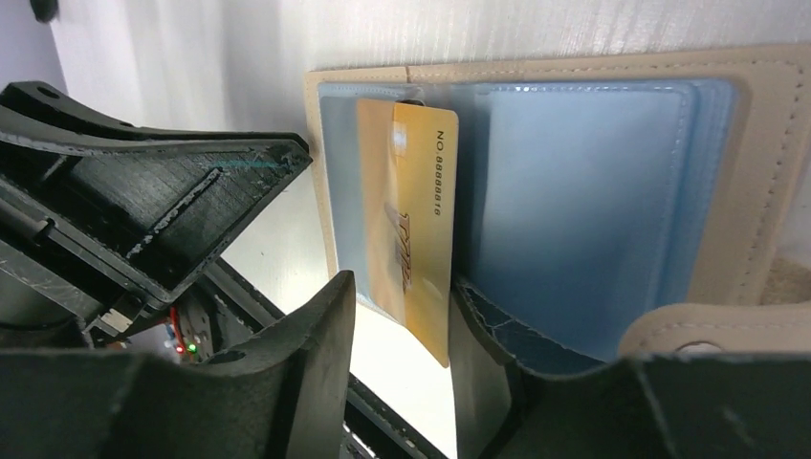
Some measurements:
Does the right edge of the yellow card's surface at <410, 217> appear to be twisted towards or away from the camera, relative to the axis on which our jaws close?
Towards
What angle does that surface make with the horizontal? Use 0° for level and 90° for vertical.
12 degrees
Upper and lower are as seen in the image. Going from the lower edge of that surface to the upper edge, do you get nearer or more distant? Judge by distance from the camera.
Nearer
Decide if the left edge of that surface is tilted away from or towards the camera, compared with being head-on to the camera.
Away
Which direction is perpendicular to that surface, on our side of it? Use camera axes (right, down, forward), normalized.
(-0.81, 0.21, -0.54)
